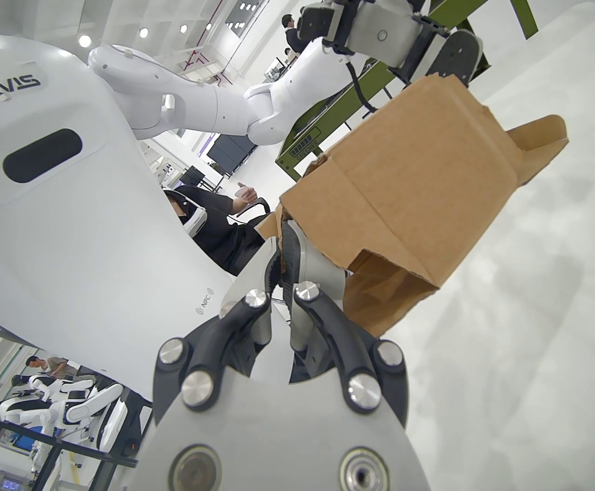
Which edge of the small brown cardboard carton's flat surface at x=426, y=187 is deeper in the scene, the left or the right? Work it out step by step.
Normal (right, down, forward): (0.26, -0.07, -0.96)
Result: right
